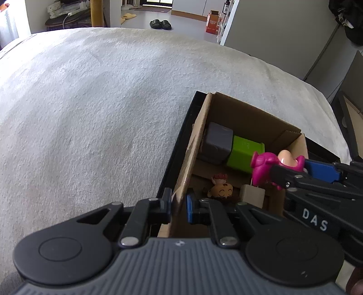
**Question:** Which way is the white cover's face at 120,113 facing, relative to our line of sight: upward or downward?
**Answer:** upward

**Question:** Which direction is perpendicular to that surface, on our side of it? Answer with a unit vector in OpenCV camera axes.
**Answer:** [0.17, -0.53, -0.83]

